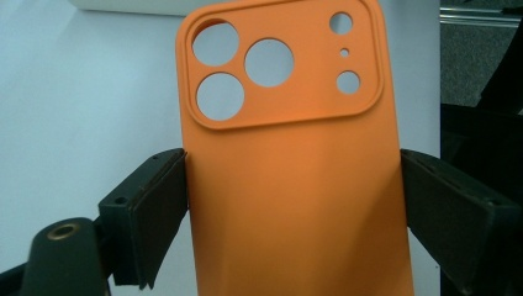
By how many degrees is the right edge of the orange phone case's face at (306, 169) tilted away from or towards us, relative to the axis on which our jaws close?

Towards us by 4°

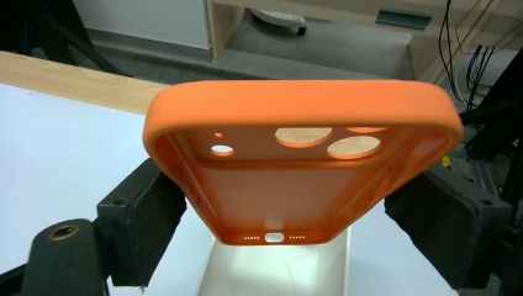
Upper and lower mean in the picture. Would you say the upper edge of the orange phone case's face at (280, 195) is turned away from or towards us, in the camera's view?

Towards us

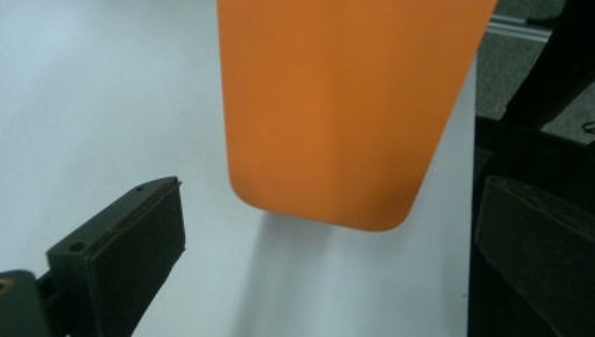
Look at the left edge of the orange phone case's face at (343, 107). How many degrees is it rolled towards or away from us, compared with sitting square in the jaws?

Away from us by 11°

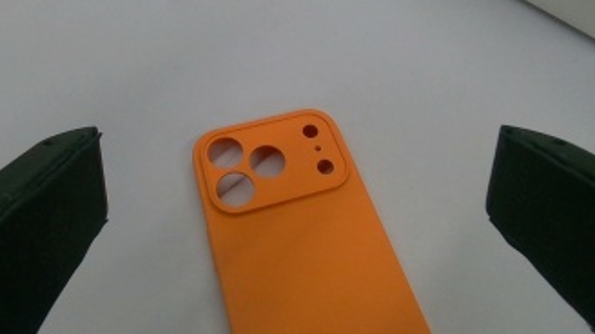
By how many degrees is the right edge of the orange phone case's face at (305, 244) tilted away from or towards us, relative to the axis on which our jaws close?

Away from us by 2°

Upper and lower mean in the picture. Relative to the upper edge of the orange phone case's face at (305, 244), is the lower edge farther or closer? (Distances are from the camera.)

Closer

